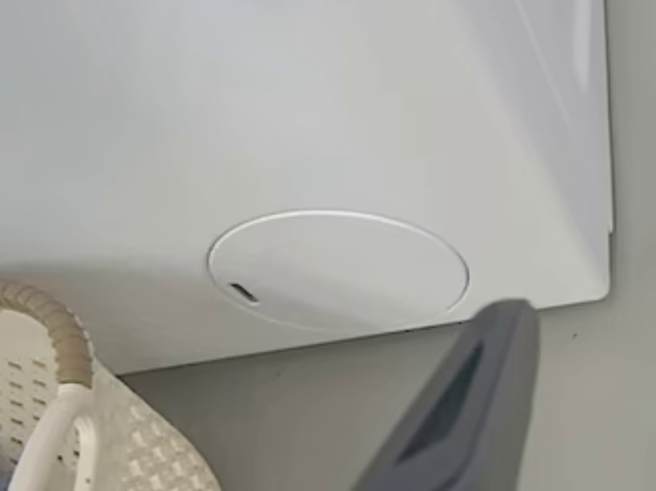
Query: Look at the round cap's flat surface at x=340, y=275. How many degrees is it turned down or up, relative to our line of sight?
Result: 63 degrees down
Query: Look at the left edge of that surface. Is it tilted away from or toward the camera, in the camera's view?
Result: away from the camera
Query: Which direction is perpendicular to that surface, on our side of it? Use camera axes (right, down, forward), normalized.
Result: (-0.10, 0.87, -0.48)
